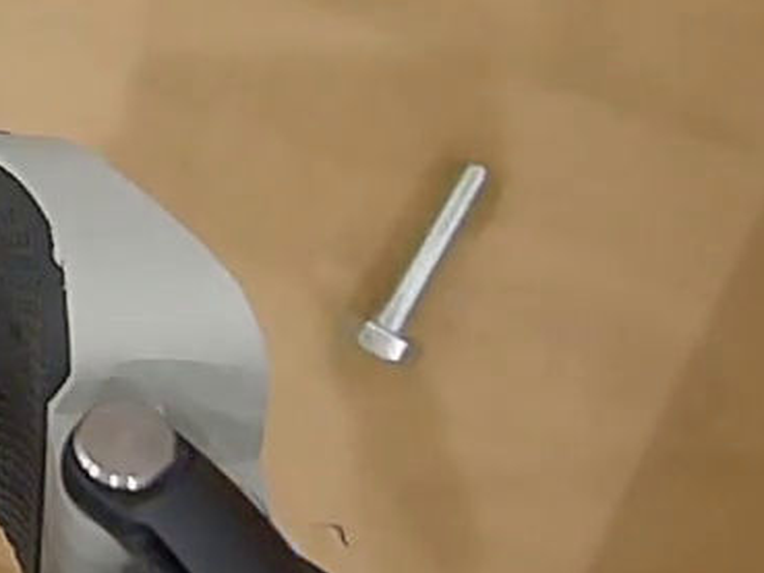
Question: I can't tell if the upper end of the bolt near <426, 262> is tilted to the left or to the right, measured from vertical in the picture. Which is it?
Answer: to the right

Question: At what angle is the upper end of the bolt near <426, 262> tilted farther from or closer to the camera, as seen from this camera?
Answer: farther from the camera by 3 degrees

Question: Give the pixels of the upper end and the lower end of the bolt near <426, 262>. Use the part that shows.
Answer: <481, 164> and <372, 357>

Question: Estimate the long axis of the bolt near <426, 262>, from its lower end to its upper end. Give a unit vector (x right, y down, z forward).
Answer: [0.48, -0.87, 0.01]

